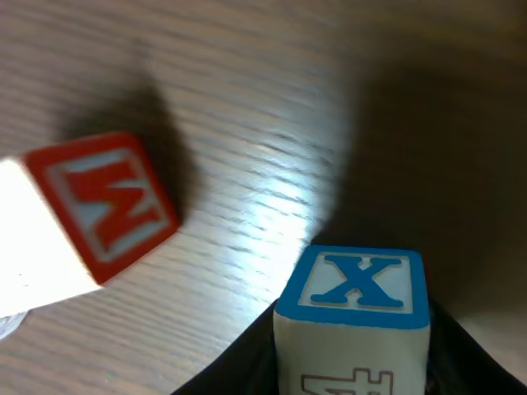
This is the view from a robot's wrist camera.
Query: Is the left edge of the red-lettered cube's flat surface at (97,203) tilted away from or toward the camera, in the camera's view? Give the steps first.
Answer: Normal (right, down, forward): x=0.84, y=-0.28, z=-0.47
Result: toward
